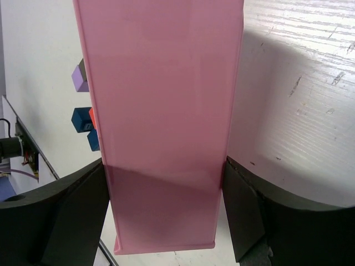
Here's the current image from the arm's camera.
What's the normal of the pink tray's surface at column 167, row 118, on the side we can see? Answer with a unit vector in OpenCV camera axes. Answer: (0.07, 0.41, -0.91)
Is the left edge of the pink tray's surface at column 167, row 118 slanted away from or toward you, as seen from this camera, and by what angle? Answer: Toward by 2°.
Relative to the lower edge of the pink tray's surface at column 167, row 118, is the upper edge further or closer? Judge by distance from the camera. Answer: Closer.
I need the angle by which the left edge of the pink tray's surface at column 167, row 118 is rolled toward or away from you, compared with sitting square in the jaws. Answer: Toward by 5°.
